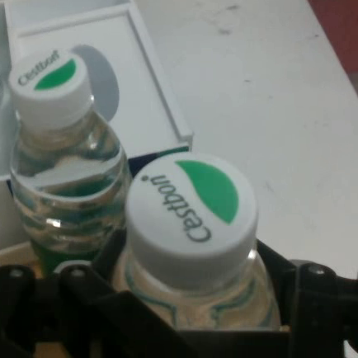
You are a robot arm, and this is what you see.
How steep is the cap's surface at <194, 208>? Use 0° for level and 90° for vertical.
6 degrees
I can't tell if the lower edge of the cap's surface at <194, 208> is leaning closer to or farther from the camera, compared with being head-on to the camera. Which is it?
Closer
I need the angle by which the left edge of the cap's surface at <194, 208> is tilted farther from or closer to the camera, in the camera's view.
0 degrees
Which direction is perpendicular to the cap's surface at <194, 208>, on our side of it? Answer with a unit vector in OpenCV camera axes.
x=-0.02, y=-0.67, z=-0.75
